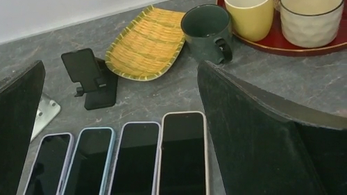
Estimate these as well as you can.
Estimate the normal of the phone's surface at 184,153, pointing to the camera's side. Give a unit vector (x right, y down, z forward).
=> x=-0.26, y=-0.51, z=-0.82
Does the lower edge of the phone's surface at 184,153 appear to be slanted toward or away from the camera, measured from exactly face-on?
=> toward
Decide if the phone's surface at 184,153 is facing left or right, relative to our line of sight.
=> left
